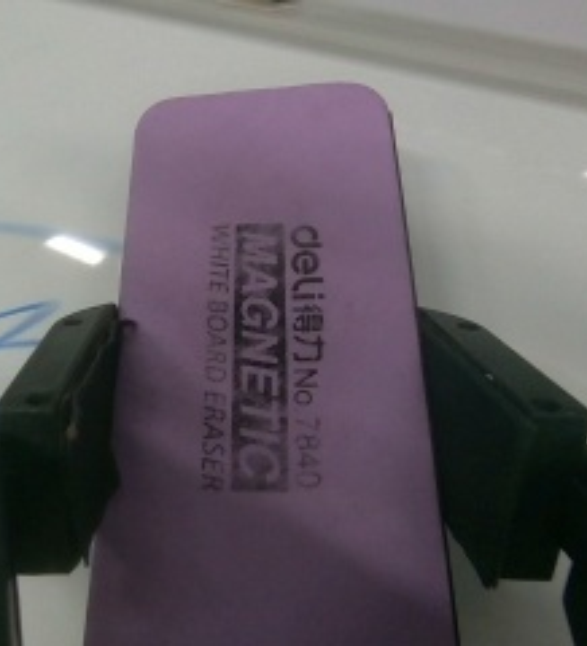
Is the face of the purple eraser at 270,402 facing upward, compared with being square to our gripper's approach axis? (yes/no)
Yes

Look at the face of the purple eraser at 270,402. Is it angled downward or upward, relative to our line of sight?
Up

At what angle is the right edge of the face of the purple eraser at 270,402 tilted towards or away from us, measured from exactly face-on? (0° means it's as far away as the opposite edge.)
2° towards

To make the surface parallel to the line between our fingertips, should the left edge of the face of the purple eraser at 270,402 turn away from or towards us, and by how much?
Turn it 8° towards us

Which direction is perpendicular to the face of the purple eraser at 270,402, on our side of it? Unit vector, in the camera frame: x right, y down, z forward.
x=0.01, y=-0.32, z=-0.95

